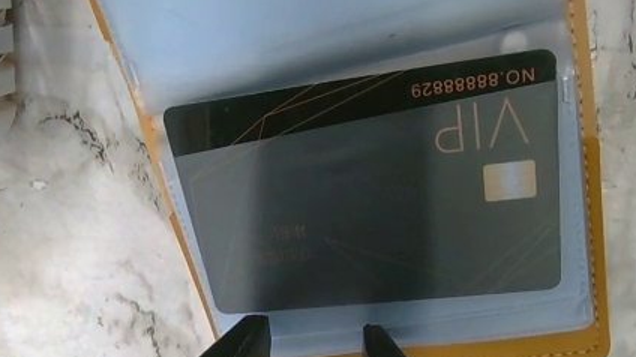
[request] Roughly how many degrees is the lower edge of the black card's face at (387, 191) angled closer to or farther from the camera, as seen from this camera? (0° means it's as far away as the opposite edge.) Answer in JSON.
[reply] {"direction": "farther", "degrees": 18}
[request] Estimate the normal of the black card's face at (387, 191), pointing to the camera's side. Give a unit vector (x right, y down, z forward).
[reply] x=-0.19, y=0.29, z=-0.94
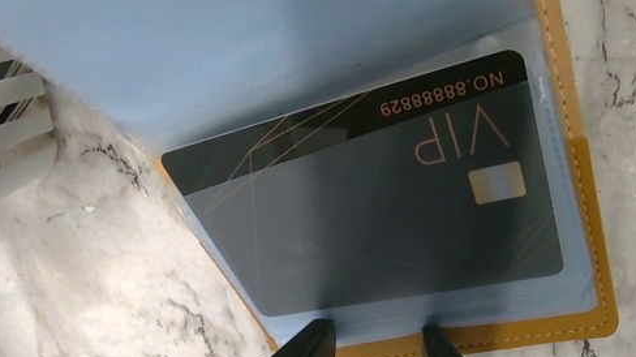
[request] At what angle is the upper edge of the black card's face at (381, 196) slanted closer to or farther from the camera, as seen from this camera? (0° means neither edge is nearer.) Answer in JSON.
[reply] {"direction": "closer", "degrees": 24}
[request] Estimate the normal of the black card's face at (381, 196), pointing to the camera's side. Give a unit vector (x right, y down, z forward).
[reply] x=-0.28, y=0.37, z=-0.89
